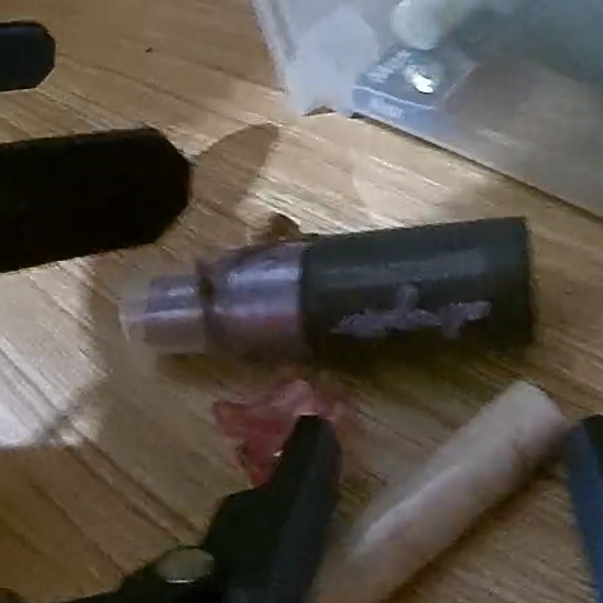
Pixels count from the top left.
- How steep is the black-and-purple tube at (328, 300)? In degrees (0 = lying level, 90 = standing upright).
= 6 degrees
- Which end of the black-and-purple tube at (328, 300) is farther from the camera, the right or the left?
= the left end
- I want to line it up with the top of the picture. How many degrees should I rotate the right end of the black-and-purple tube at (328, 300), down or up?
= turn it 6 degrees down
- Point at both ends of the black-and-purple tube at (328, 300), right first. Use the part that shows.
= (534, 276) and (123, 322)
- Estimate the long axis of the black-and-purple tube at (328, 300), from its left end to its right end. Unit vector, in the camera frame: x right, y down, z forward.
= (0.92, -0.11, -0.38)
